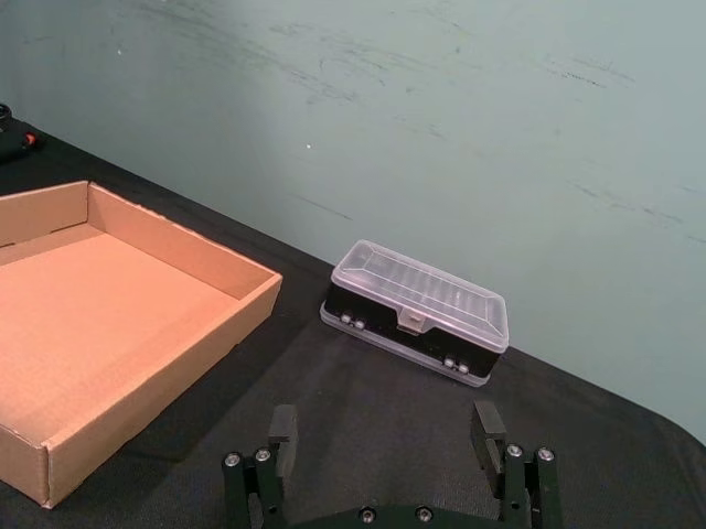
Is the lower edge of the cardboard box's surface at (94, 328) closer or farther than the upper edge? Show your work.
Normal (right, down, forward): [0.31, -0.85, -0.43]
Result: closer
